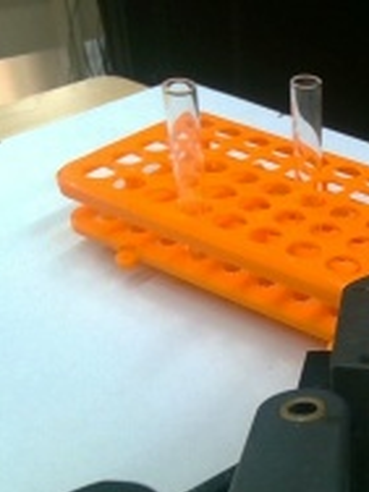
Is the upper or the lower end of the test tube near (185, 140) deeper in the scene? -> Lower
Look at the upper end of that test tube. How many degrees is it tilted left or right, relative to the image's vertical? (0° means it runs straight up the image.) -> 5 deg left
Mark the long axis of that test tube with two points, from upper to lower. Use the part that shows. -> (180, 79) and (189, 197)
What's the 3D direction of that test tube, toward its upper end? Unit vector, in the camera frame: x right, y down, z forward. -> [-0.05, -0.71, -0.70]
